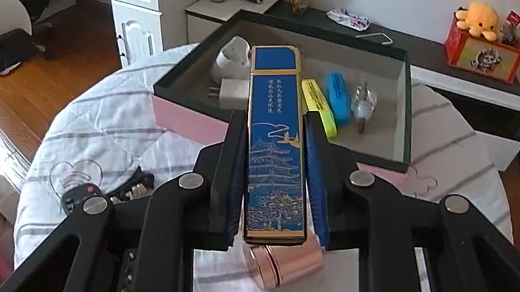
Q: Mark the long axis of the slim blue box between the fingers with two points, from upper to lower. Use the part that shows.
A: (273, 46) and (277, 245)
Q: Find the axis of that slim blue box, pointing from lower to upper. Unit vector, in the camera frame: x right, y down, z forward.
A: (0.02, -0.88, 0.48)
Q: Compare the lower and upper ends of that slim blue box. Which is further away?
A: Upper
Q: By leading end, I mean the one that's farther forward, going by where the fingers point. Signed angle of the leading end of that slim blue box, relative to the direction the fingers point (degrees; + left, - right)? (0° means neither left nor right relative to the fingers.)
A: 1
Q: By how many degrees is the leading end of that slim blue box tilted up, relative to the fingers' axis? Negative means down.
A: 28
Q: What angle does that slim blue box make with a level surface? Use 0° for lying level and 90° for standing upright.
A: 12 deg
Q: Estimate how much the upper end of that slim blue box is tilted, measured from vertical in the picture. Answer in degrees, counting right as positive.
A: -1
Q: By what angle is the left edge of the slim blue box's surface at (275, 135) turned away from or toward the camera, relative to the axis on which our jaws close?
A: 1 deg toward
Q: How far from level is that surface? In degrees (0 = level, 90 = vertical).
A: 13 deg
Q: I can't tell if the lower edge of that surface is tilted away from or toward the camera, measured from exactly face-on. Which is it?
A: Toward
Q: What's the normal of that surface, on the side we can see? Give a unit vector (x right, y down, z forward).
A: (-0.01, -0.47, -0.88)
